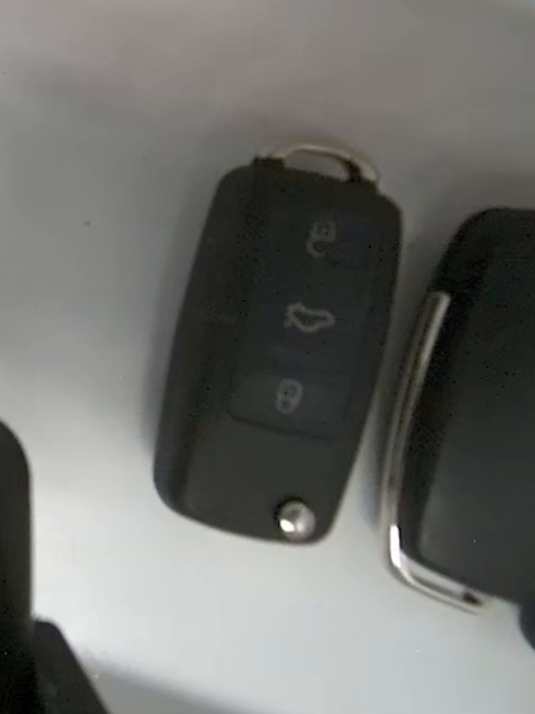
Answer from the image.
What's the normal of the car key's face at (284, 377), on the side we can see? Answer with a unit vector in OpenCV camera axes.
x=0.45, y=0.20, z=-0.87
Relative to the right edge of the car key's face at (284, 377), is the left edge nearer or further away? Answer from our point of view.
nearer
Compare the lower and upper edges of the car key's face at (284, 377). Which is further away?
the lower edge
